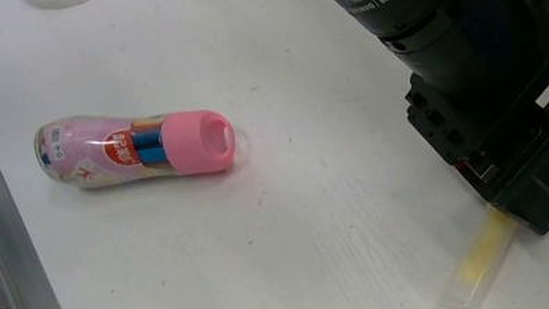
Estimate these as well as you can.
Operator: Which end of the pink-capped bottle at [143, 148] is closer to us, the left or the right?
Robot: right
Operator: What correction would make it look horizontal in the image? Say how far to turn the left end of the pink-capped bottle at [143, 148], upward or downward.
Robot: turn it up by 3°
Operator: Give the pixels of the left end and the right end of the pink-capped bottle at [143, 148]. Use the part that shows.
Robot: [36, 153] and [235, 144]
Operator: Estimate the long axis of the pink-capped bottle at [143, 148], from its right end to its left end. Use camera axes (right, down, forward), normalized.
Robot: (-0.95, 0.08, 0.32)
